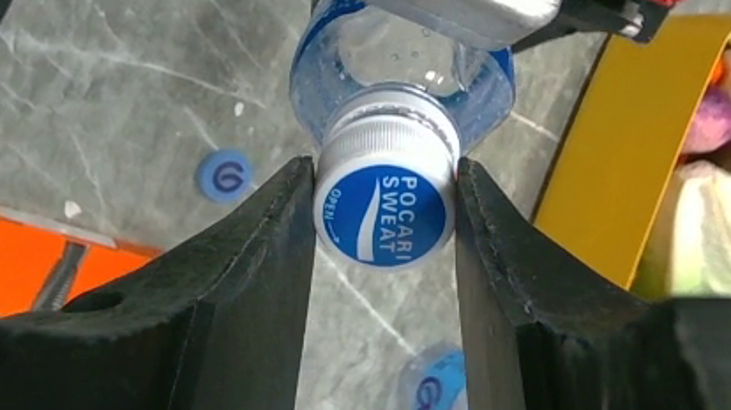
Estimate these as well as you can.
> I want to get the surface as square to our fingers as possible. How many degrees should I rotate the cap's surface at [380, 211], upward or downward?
Turn it down by 30 degrees
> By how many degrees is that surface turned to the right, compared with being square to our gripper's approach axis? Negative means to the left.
2
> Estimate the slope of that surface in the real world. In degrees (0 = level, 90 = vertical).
32 degrees
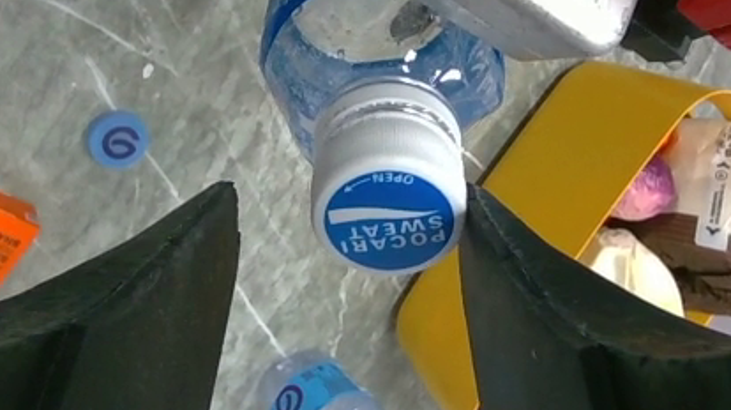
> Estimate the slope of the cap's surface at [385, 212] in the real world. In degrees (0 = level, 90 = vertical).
30 degrees
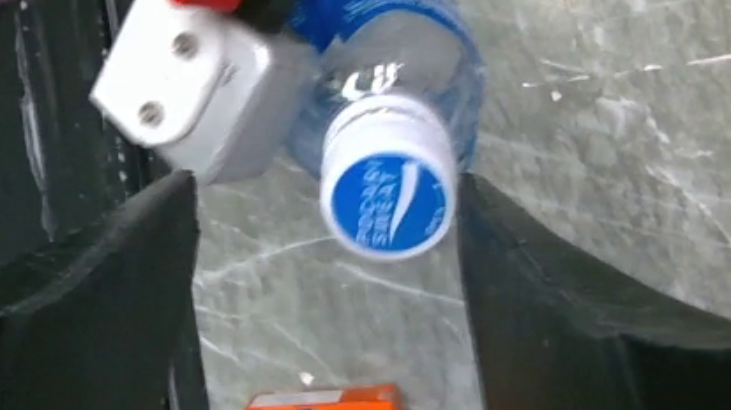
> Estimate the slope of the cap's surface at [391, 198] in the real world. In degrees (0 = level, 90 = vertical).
12 degrees
